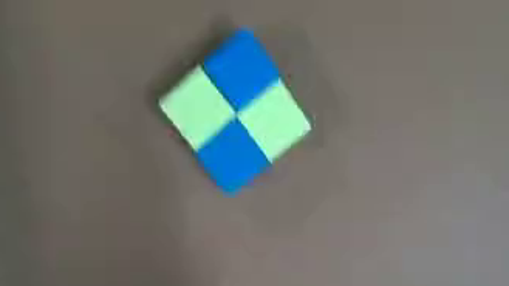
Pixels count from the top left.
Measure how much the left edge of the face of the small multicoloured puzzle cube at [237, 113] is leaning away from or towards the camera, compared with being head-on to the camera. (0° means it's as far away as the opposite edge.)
away by 4 degrees
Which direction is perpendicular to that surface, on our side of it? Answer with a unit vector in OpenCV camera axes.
(-0.05, -0.02, -1.00)
